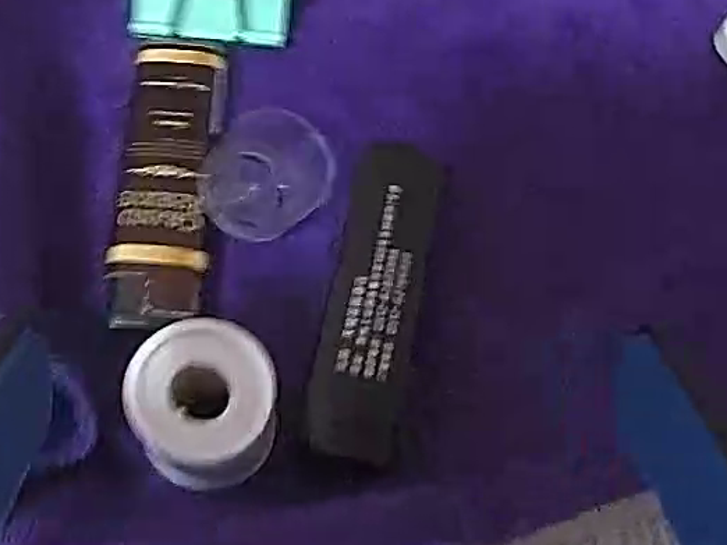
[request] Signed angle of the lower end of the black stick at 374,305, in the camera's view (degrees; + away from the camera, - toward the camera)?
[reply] -22
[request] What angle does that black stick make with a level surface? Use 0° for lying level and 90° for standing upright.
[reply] 0 degrees.
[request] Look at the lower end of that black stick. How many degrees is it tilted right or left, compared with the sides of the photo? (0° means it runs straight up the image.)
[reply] Left by 11 degrees.
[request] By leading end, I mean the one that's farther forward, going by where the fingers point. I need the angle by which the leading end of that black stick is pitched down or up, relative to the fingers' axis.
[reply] Up by 40 degrees.
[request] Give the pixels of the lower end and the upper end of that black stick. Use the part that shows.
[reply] 341,464 and 405,145
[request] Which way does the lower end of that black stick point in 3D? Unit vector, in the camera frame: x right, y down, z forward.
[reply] [-0.18, 0.90, -0.40]
